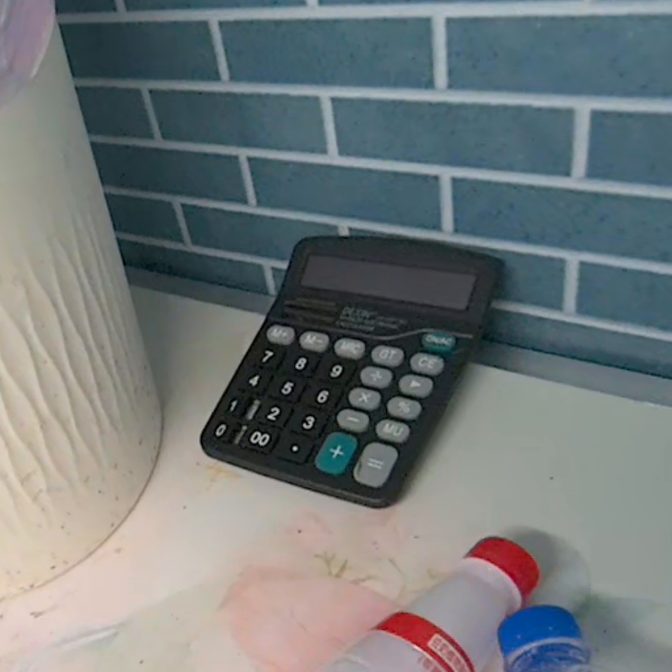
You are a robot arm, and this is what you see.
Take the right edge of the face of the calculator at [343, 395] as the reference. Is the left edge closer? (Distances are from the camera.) no
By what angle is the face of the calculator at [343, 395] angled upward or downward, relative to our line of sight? up by 35°
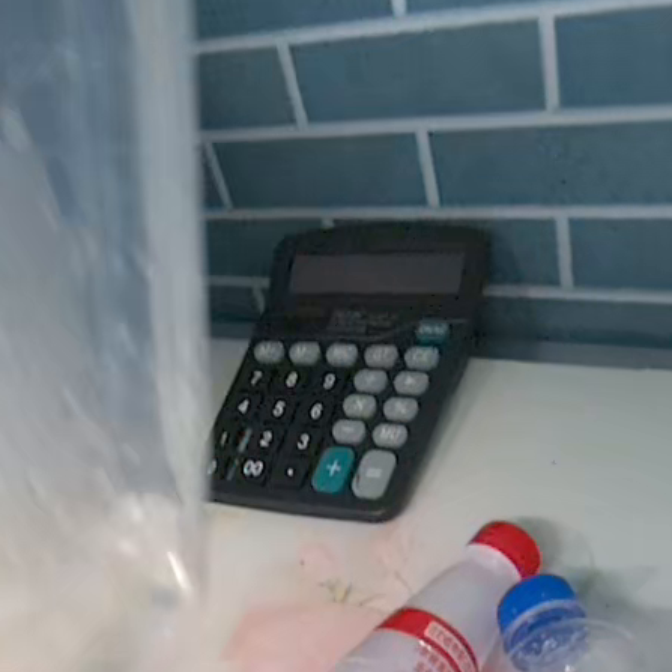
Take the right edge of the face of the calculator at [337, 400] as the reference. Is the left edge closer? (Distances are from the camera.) no
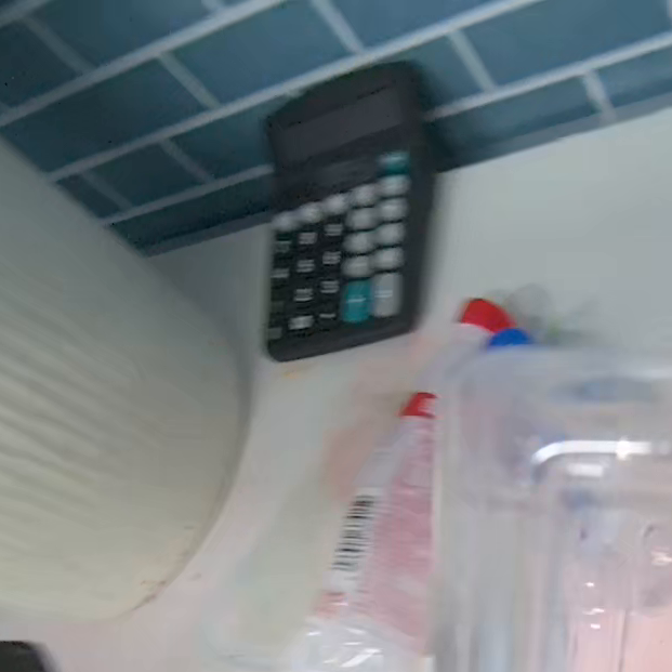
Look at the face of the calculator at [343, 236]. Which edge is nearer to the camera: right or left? right
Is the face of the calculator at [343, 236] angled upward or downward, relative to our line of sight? up
